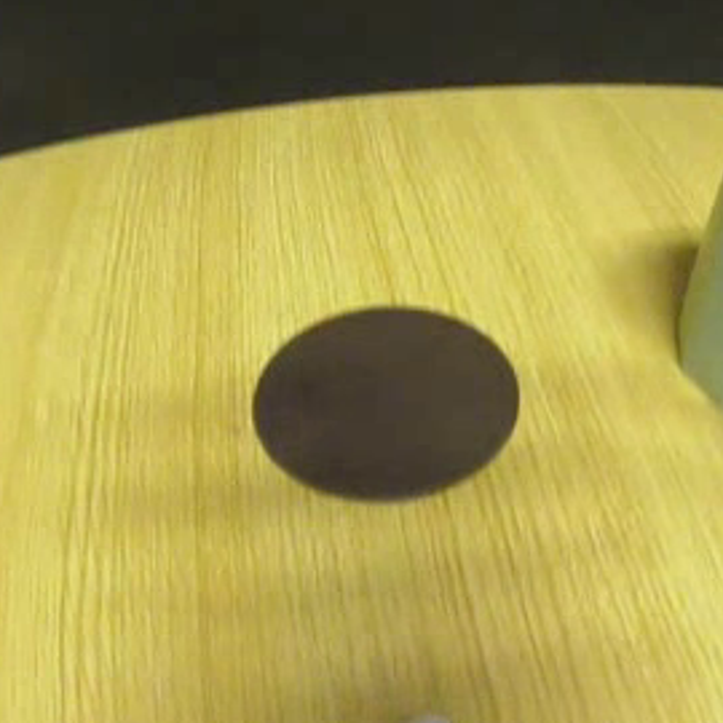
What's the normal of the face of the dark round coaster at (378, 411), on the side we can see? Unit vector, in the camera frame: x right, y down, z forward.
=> x=-0.05, y=-0.67, z=-0.74
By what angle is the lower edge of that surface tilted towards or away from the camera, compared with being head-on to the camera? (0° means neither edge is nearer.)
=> 38° towards the camera.
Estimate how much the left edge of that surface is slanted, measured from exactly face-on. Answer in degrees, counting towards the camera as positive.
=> -3
